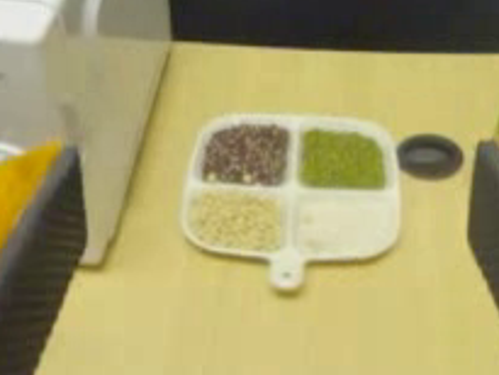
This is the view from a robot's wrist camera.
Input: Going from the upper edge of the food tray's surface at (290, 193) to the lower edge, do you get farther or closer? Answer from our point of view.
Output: Closer.
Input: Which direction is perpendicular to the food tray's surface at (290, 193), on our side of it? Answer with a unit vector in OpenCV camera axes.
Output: [-0.02, -0.59, -0.80]
